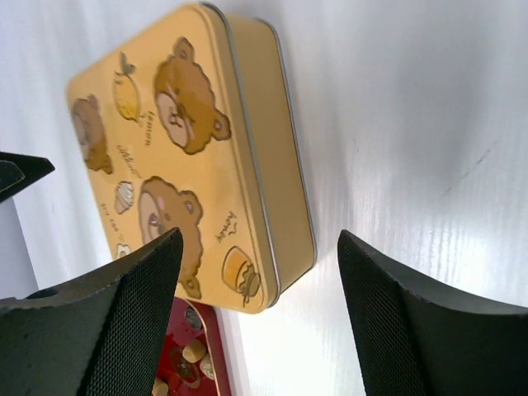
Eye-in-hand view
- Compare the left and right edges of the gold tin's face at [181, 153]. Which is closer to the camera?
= Right.
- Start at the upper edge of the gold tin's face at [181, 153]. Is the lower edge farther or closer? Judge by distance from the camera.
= Farther.
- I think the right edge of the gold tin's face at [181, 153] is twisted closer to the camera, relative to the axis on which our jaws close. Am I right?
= Yep.
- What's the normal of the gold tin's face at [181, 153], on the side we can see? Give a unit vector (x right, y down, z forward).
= (-0.59, 0.26, -0.77)
